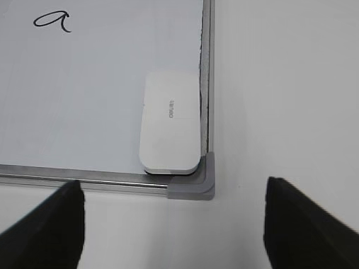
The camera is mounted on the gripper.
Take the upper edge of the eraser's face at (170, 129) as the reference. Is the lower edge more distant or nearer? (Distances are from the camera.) nearer
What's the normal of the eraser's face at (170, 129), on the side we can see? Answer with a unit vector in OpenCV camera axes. x=0.02, y=-0.58, z=-0.82
